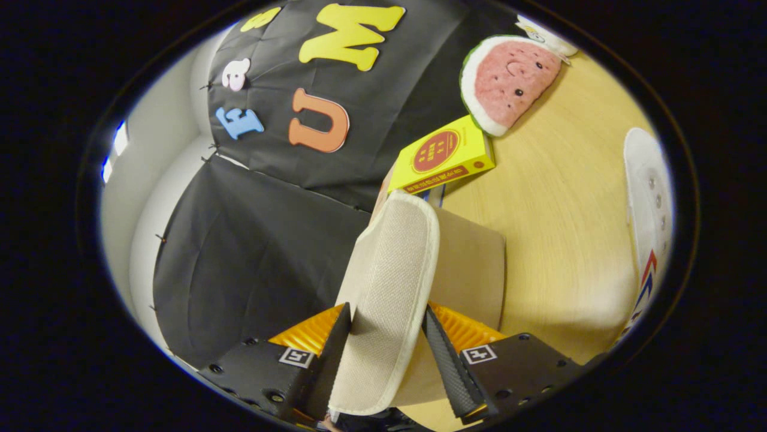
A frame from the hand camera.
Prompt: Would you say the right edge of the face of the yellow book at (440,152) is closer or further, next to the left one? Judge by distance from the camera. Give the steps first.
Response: Normal (right, down, forward): (-0.76, -0.42, -0.50)
Result: Closer.

